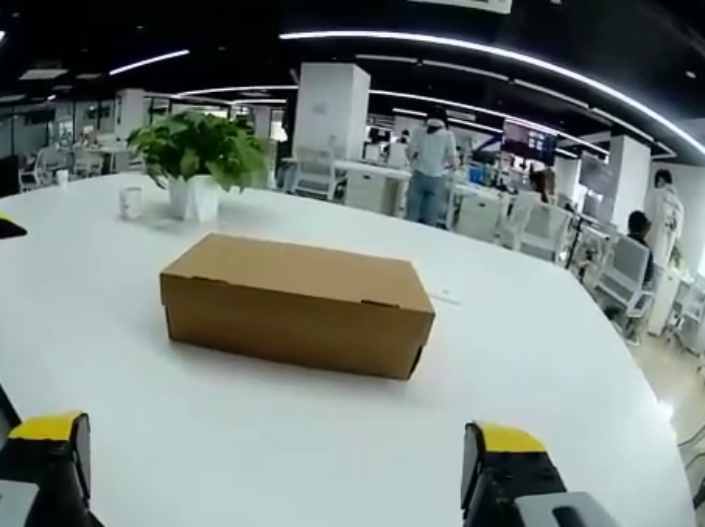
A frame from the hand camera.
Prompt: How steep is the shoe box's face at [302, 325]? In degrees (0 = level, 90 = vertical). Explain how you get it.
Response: Normal (right, down, forward): (0.02, 0.37, -0.93)
Up: (0.16, -0.92, -0.34)
Result: 89°

